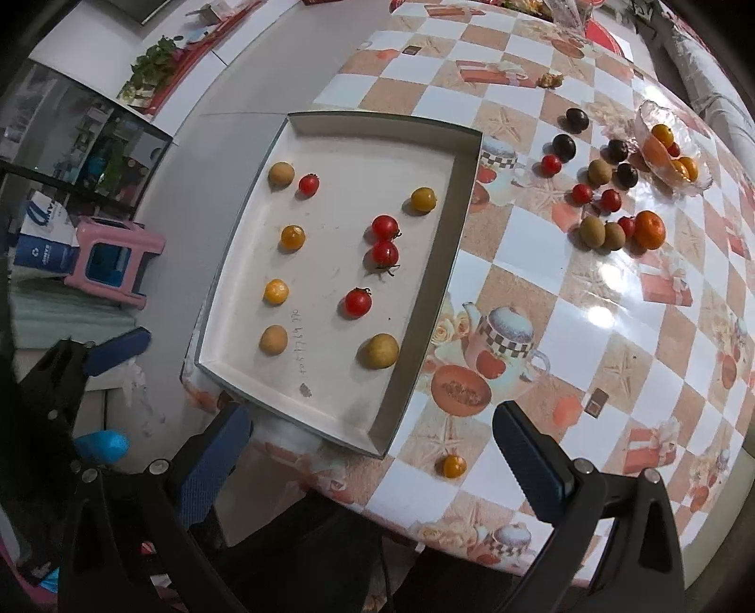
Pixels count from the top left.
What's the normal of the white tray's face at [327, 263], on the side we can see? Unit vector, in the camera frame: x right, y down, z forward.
[-0.21, -0.11, -0.97]
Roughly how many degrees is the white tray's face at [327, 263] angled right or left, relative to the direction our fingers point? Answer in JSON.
{"direction": "left", "degrees": 15}
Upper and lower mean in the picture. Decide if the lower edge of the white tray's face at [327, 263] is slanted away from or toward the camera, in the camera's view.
Toward.
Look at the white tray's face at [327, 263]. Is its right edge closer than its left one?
Yep.
